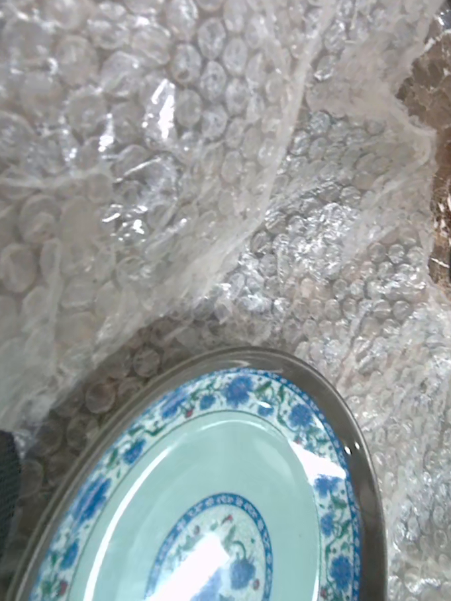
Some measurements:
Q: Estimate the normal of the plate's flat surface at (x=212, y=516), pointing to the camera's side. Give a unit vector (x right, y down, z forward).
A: x=0.58, y=-0.05, z=-0.81
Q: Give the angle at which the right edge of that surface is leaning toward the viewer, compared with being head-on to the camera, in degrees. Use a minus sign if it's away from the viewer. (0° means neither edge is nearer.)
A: -36
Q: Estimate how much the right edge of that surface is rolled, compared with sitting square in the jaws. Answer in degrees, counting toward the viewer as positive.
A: -37
